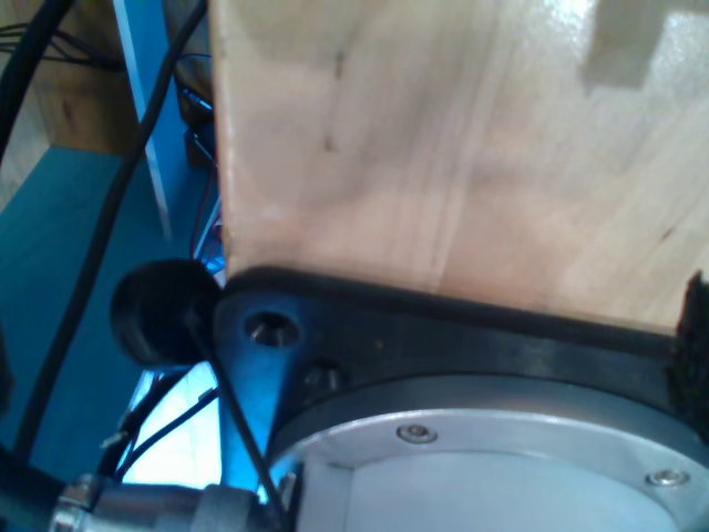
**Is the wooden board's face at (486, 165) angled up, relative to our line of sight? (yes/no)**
No.

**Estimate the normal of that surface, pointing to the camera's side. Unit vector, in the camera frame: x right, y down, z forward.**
x=-0.13, y=0.69, z=-0.71

